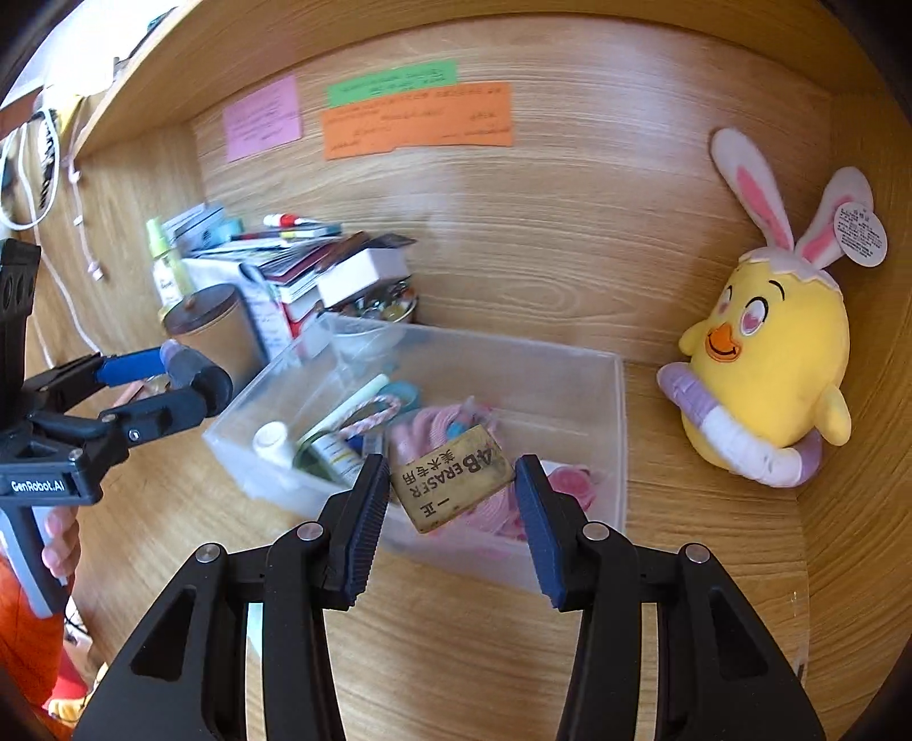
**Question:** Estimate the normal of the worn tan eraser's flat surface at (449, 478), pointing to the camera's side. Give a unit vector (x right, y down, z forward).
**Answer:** (0.03, -0.53, -0.85)

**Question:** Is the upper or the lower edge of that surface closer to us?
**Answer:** lower

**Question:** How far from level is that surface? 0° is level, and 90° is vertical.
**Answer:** 20 deg

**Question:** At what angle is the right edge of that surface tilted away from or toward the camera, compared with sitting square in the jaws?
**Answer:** away by 1 deg

